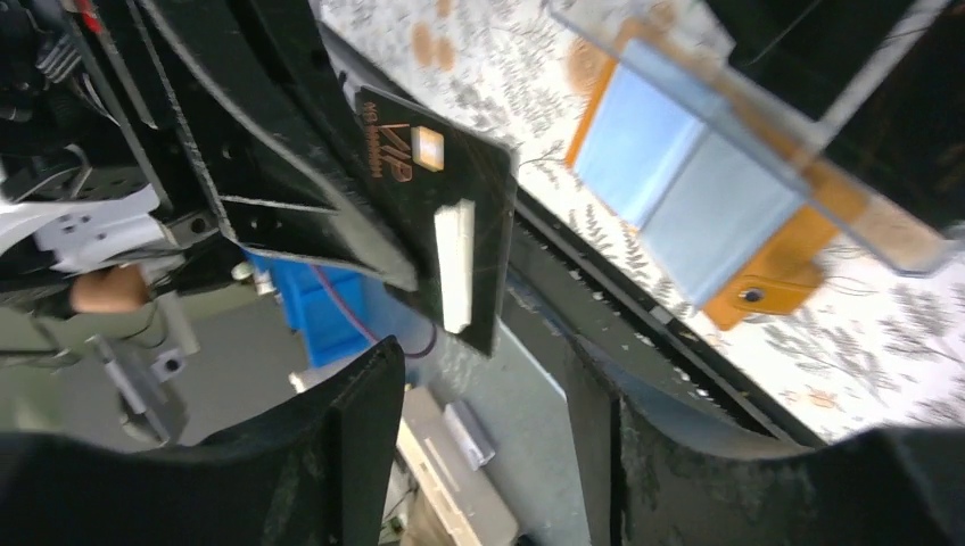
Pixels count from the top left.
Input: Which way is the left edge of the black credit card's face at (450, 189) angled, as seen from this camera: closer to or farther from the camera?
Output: Farther.
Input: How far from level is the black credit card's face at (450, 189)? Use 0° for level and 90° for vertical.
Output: 15°.
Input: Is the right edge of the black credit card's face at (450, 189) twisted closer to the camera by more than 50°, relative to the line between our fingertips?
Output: No.
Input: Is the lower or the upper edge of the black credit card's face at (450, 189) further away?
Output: Lower.
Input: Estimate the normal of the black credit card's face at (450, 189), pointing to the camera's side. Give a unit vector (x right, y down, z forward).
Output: x=-0.64, y=0.45, z=-0.62
